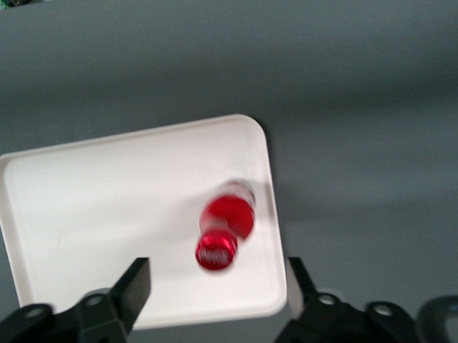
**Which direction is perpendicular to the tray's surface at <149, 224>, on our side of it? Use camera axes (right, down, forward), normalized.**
x=-0.06, y=0.11, z=-0.99

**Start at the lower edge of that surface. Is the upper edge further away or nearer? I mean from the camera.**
Nearer.

